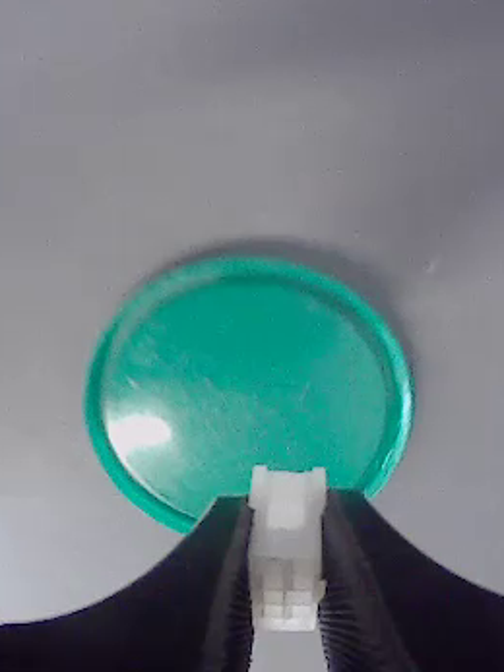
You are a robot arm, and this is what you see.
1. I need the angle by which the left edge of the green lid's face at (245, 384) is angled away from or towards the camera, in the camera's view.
Towards by 1°
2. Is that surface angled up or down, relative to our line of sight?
Down
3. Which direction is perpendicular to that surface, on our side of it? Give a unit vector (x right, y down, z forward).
[0.04, 0.23, -0.97]
